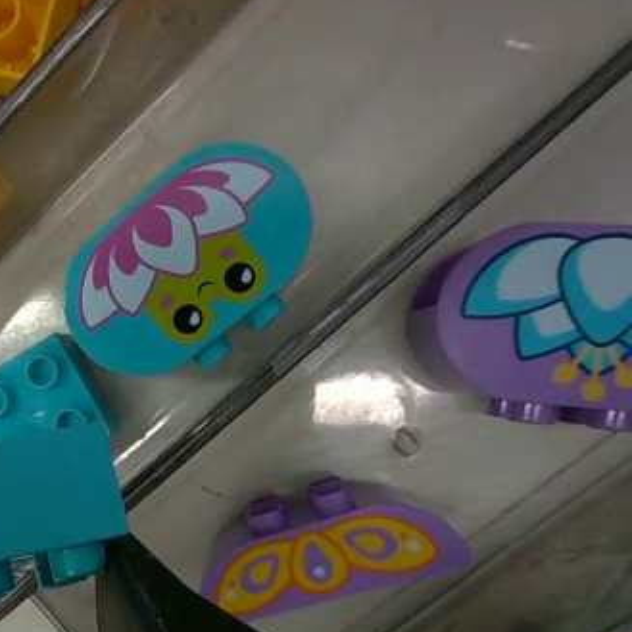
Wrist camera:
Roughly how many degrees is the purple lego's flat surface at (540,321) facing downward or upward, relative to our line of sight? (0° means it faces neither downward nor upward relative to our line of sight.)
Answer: 2 deg up
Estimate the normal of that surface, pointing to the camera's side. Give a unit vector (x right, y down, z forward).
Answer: (0.07, -0.05, -1.00)
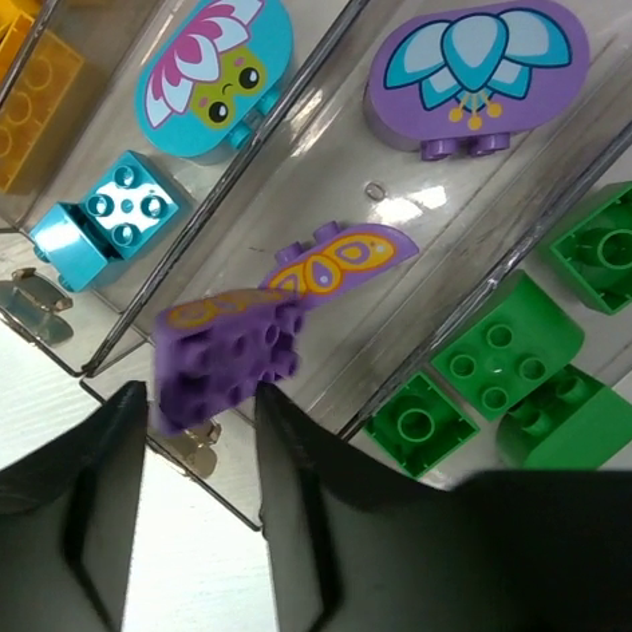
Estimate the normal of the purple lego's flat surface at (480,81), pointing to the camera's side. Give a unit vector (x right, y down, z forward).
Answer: (-0.03, 0.19, -0.98)
